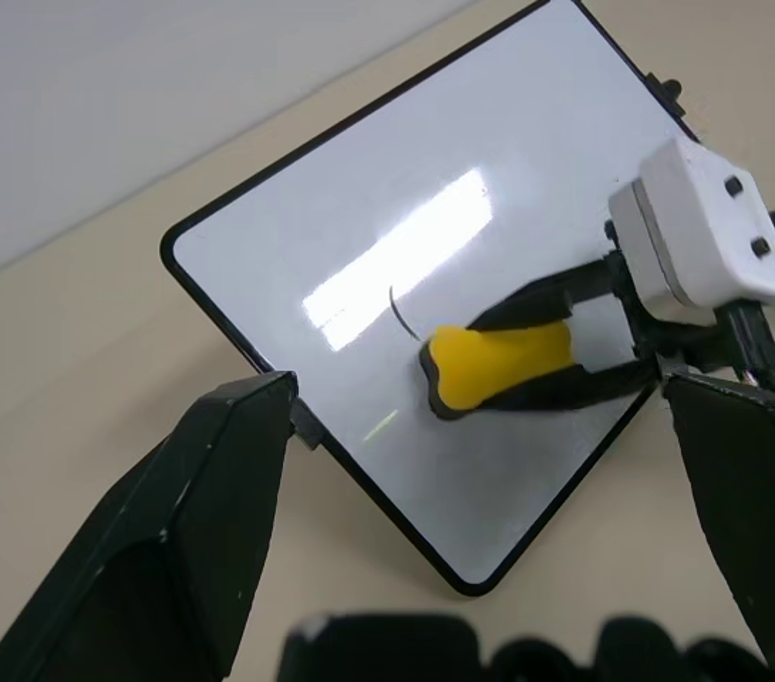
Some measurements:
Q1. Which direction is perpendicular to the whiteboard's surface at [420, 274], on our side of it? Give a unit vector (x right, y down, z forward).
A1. x=0.22, y=-0.23, z=-0.95

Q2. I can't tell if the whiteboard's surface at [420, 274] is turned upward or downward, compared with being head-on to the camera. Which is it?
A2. Up.

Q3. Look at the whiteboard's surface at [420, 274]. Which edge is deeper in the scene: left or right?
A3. Right.

